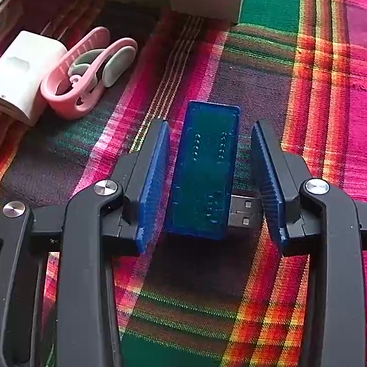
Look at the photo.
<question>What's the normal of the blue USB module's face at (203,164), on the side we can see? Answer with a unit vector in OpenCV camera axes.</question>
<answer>[-0.10, -0.16, -0.98]</answer>
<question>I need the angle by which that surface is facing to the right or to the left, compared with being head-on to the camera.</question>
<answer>2 degrees to the left.</answer>
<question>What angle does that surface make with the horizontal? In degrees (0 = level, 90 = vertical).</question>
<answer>5 degrees.</answer>
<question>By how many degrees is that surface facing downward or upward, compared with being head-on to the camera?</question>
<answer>13 degrees upward.</answer>
